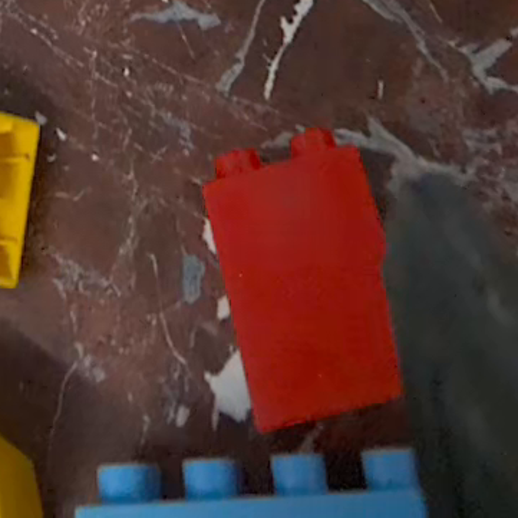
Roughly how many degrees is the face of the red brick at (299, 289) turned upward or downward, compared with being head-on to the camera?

4 deg upward.

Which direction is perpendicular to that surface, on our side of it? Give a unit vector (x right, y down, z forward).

x=-0.05, y=-0.09, z=-1.00

